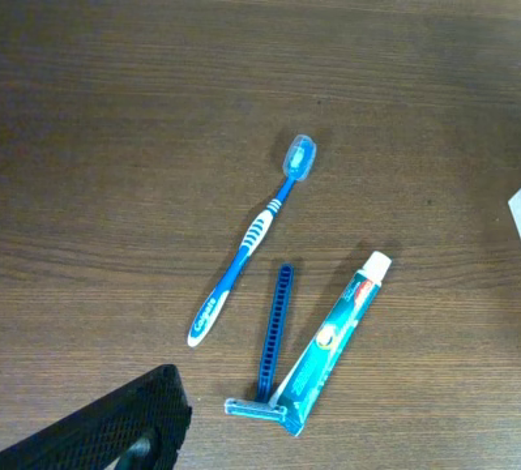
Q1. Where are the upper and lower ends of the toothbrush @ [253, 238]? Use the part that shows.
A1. [314, 140] and [188, 345]

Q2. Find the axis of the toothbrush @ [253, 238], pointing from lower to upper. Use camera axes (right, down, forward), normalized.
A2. (0.50, -0.86, 0.13)

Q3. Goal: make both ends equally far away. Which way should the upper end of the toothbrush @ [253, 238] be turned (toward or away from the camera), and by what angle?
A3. Turn it 7° toward the camera

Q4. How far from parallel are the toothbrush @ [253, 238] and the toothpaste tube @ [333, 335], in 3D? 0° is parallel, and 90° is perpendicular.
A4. 6°

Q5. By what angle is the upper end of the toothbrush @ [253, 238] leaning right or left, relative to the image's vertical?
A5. 32° right

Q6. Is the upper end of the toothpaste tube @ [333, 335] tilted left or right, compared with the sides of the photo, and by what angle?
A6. 31° right

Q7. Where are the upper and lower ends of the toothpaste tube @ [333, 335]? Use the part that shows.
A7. [382, 254] and [279, 426]

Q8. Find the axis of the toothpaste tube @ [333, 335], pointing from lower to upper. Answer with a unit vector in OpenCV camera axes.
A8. (0.54, -0.84, 0.03)

